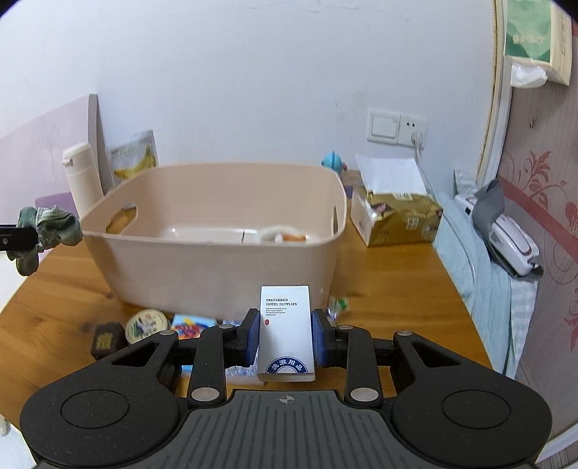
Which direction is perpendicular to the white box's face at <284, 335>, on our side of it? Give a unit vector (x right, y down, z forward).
[-0.02, -0.73, -0.68]
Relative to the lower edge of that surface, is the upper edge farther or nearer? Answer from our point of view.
Farther.
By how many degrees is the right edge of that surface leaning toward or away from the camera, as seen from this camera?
Toward the camera by 2 degrees.
